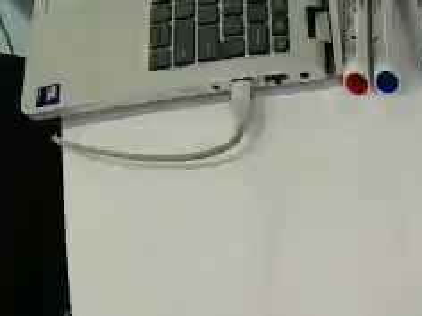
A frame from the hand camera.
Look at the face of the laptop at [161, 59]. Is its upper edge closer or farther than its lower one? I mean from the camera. Farther.
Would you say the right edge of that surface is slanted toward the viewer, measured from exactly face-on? Yes.
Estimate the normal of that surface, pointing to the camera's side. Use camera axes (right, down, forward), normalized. [-0.41, -0.61, -0.67]
